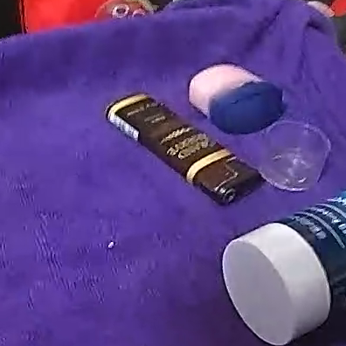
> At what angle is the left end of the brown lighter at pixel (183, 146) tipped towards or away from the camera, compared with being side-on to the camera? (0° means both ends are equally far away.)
away by 37 degrees
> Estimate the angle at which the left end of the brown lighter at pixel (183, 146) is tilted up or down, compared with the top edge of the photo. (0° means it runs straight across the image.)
up by 36 degrees
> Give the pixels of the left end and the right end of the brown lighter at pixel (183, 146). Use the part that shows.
(114, 97) and (252, 198)
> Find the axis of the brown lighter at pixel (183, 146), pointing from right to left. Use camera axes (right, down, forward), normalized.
x=-0.64, y=-0.52, z=0.57
